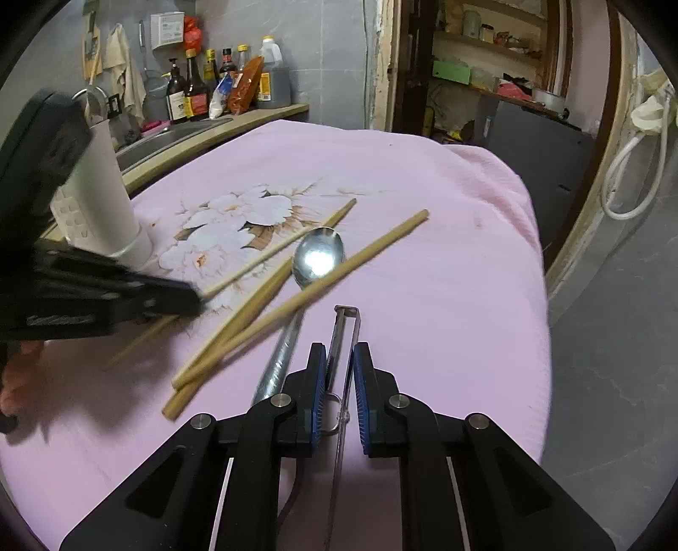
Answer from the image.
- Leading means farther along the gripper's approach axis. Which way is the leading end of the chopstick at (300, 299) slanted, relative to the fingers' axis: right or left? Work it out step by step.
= Ends: right (429, 212); left (173, 386)
Axis, left to right (right, down, forward): (0.73, -0.49, 0.48)
Fingers: (-0.01, -0.23, 0.97)
Result: Right
